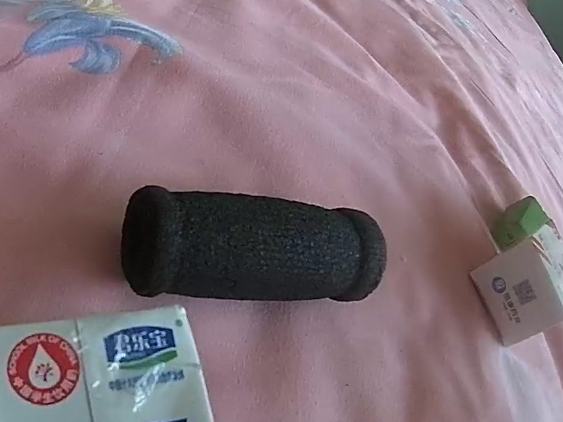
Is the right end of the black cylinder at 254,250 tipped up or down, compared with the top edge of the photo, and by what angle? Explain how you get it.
Ends: right 385,265; left 121,240
Result: down by 6°

